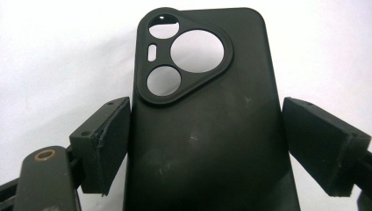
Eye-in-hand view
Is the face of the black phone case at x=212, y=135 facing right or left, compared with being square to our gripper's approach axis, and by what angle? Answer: left by 3 degrees
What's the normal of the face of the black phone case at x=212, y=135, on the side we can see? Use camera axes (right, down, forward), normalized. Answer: (-0.04, -0.26, -0.96)
